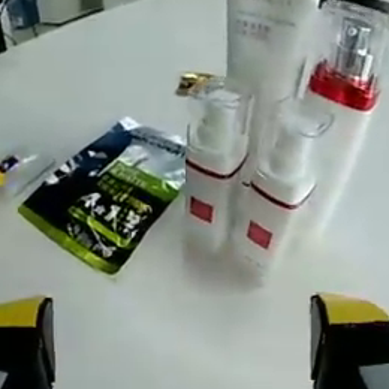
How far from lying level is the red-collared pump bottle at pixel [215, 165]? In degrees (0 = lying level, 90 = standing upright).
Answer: 82 deg
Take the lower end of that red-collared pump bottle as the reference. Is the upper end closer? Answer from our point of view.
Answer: yes
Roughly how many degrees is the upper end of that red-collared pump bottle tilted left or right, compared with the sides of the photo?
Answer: 7 deg right
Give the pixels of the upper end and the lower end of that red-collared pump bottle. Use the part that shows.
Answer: [225, 78] and [204, 251]
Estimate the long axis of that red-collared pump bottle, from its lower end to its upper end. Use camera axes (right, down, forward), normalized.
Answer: x=0.07, y=-0.79, z=-0.61
